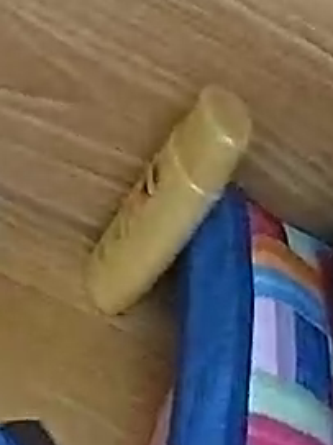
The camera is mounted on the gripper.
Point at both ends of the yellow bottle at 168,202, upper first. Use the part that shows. 237,97 and 94,306
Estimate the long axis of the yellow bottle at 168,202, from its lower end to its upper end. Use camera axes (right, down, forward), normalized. (0.50, -0.68, -0.53)
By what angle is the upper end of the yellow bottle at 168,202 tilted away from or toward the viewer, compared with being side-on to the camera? toward by 32 deg
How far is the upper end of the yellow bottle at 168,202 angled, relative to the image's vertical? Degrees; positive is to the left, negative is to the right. -34
